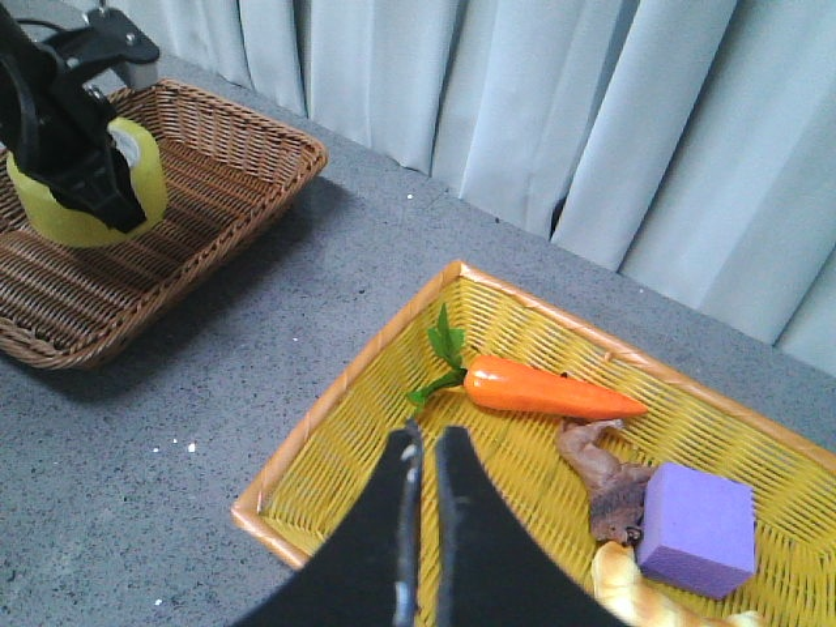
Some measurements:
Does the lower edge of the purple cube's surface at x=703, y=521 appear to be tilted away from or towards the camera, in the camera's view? Towards the camera.
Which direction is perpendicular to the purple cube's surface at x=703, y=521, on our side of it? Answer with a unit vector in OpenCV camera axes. [0.05, -0.64, -0.77]
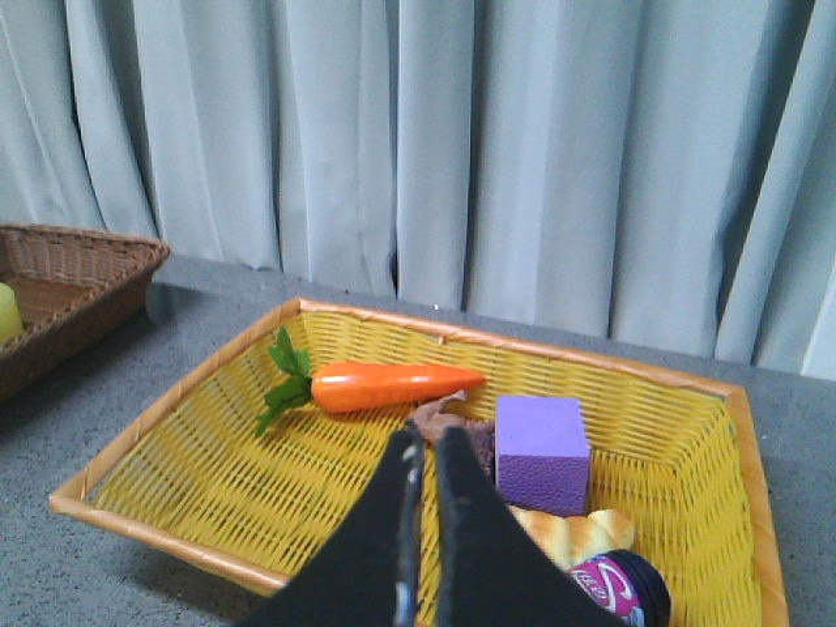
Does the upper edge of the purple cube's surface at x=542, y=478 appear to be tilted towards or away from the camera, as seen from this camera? Towards the camera.
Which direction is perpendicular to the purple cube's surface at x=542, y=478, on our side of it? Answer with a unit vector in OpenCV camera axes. [-0.09, 0.45, -0.89]
